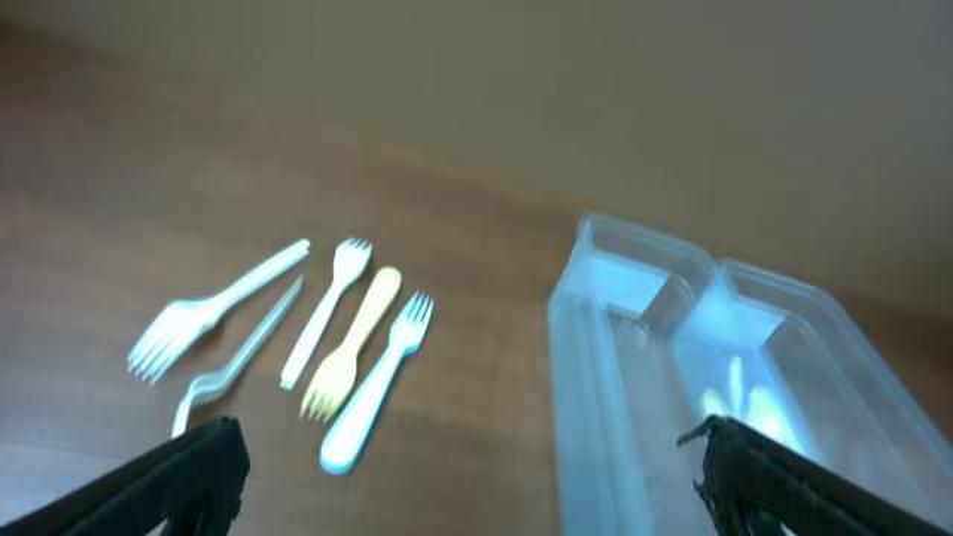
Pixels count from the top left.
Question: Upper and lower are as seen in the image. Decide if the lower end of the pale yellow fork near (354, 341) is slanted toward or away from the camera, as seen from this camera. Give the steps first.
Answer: Ends: lower (310, 420); upper (394, 269)
Axis, upper to lower (right, down, forward): x=-0.19, y=0.58, z=-0.79
Result: Toward

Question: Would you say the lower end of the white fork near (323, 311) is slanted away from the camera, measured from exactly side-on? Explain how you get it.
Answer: Ends: lower (282, 388); upper (362, 238)
Axis, upper to lower (right, down, forward): x=-0.15, y=0.64, z=-0.75
Result: Nope

